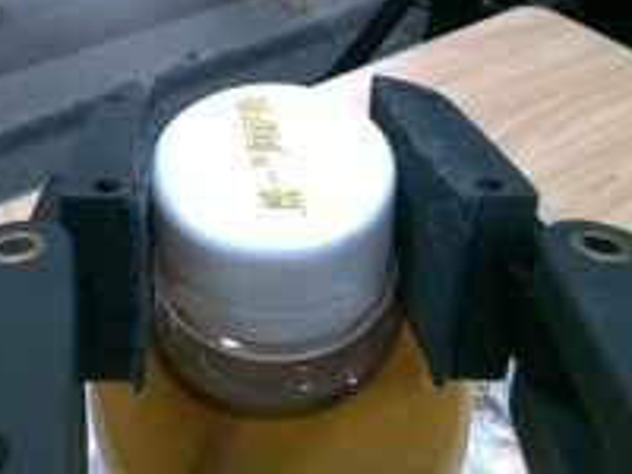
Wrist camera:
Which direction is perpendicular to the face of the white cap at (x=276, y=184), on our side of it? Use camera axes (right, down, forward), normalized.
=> x=0.10, y=-0.68, z=-0.73
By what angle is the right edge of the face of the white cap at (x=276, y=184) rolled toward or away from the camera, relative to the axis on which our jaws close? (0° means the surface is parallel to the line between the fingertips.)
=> 1° toward.
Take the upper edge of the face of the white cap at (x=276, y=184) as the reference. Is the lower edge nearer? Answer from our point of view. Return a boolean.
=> True
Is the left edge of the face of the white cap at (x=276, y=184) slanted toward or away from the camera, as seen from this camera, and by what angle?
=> 5° toward.
